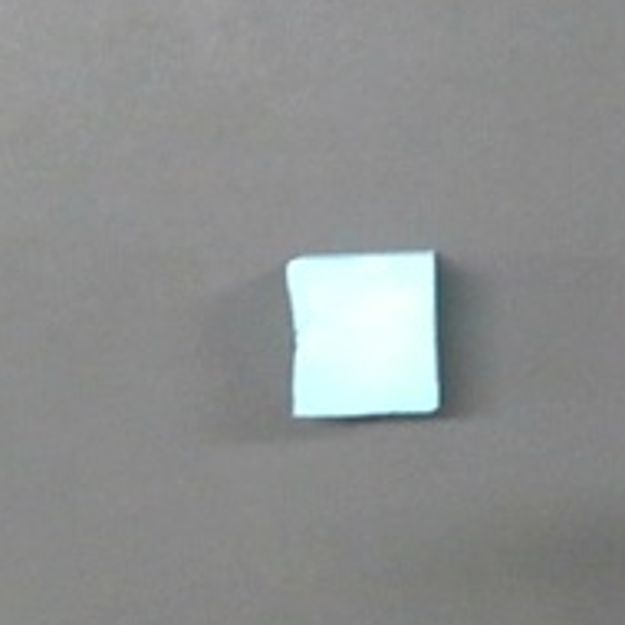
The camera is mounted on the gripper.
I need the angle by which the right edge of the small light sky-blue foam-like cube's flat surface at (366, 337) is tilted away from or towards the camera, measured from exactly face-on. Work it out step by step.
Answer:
Normal (right, down, forward): [-0.13, 0.08, -0.99]
Result: 5 degrees towards.
